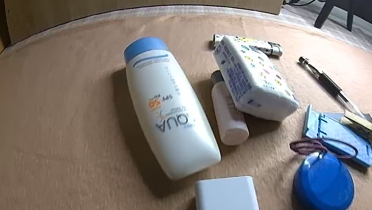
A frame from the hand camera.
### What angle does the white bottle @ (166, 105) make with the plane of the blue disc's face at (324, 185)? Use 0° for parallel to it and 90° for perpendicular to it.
5 degrees

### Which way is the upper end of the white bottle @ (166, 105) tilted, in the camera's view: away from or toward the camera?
Away

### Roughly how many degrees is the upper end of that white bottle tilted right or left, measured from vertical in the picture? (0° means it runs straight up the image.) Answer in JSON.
{"direction": "left", "degrees": 20}

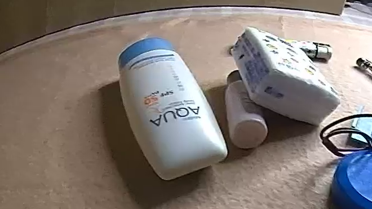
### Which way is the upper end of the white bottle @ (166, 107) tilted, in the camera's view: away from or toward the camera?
Away

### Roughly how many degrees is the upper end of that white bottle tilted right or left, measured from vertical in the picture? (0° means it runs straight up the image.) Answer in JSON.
{"direction": "left", "degrees": 23}

